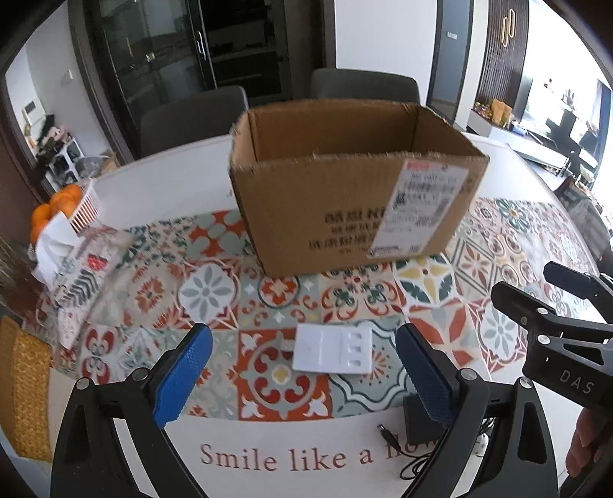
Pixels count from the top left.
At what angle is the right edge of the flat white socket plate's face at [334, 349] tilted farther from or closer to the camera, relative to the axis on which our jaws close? Closer by 3°.
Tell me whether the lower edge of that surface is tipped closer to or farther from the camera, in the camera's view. Closer.
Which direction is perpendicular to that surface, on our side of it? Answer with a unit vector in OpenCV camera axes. (-0.03, -0.60, -0.80)
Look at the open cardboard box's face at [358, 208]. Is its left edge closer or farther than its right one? Closer.
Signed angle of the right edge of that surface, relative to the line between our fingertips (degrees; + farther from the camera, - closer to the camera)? 6
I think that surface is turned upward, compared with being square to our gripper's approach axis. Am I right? No.
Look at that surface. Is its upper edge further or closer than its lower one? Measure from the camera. Closer.
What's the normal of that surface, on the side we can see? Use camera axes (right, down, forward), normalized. (0.12, 0.79, -0.60)
